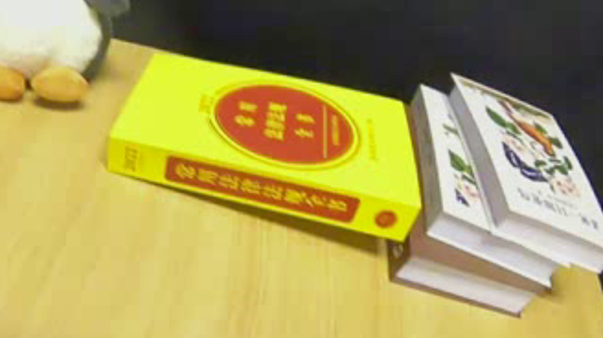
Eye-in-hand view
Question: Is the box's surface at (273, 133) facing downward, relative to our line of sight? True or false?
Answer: False

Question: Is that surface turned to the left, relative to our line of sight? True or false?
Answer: False

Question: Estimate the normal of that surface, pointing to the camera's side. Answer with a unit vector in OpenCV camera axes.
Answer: [0.23, -0.76, -0.60]

